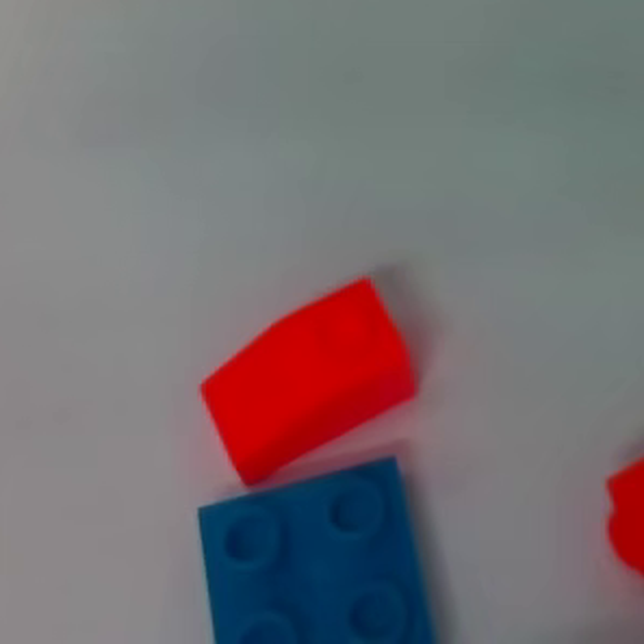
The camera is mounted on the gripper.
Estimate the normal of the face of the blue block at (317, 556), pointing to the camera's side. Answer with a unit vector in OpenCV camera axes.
[-0.11, -0.40, -0.91]

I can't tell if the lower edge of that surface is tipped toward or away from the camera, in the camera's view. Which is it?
Toward.

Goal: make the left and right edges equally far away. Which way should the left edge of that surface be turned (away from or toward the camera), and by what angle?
Turn it 7 degrees toward the camera.

